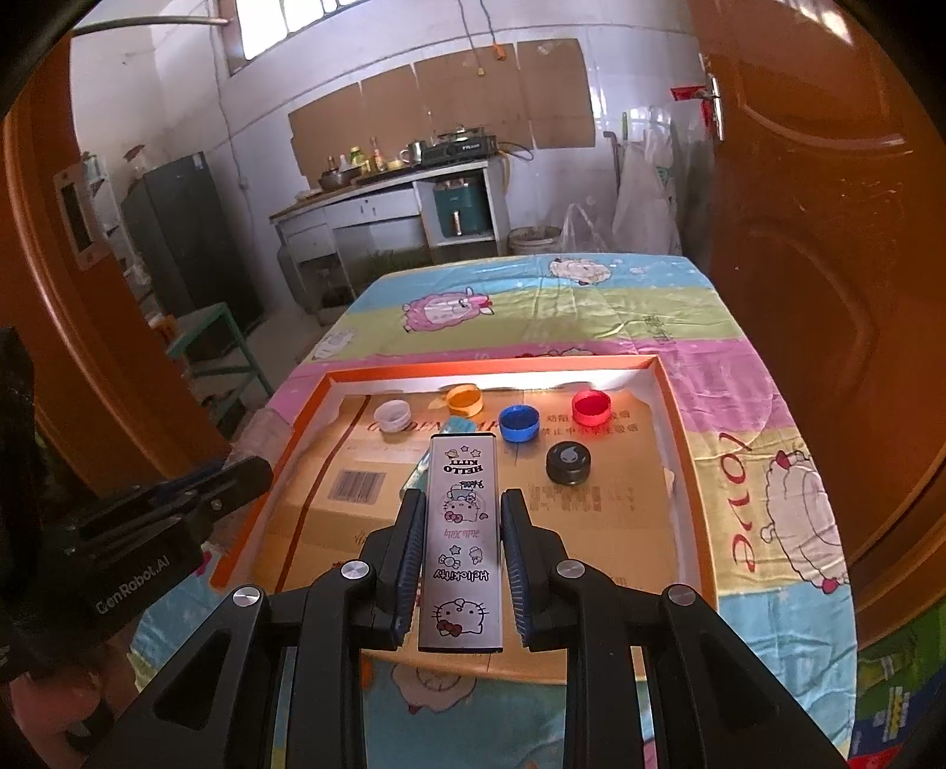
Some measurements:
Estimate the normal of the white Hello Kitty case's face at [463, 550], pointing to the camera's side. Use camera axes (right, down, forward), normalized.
x=-0.04, y=-0.69, z=-0.72

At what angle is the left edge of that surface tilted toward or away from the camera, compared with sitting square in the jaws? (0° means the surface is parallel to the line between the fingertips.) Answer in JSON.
{"direction": "away", "degrees": 3}

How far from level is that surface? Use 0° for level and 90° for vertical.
11°.

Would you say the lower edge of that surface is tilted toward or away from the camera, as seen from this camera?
Toward.

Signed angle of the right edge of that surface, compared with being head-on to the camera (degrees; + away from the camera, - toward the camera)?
-4

